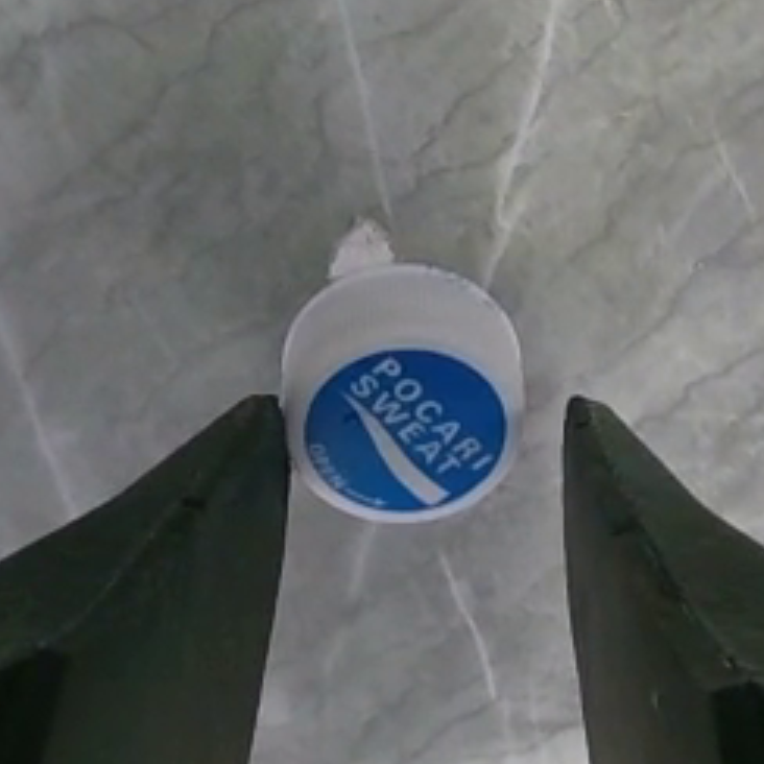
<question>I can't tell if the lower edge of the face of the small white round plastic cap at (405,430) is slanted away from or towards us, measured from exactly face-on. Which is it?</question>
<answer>Away</answer>
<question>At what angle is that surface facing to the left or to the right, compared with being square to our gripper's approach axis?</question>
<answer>7° right</answer>
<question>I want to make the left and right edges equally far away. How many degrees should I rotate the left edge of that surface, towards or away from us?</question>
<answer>Turn it 4° away from us</answer>
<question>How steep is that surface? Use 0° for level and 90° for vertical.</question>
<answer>10°</answer>
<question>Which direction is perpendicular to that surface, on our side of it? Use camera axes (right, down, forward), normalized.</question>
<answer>(0.04, 0.42, -0.91)</answer>
